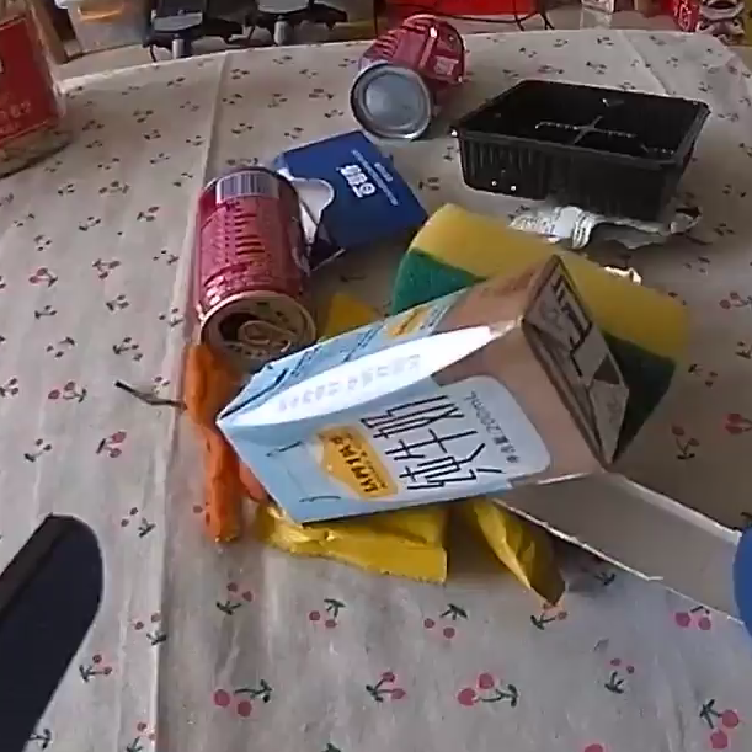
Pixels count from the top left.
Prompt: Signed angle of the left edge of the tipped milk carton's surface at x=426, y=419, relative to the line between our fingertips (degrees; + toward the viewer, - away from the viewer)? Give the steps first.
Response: Normal (right, down, forward): [-0.41, 0.61, -0.68]
Line between the fingertips: [1.00, 0.01, -0.04]
Result: -22

